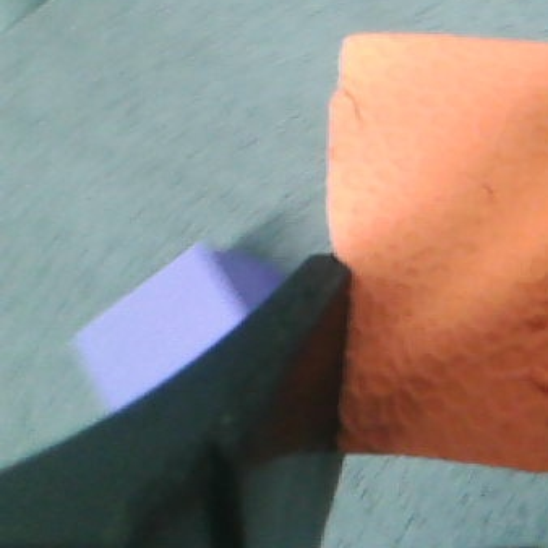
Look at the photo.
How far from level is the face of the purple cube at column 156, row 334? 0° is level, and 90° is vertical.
1°

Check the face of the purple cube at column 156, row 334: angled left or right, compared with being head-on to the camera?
Left

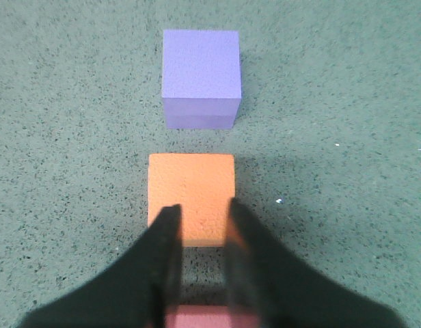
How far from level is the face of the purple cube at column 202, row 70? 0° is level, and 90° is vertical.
1°

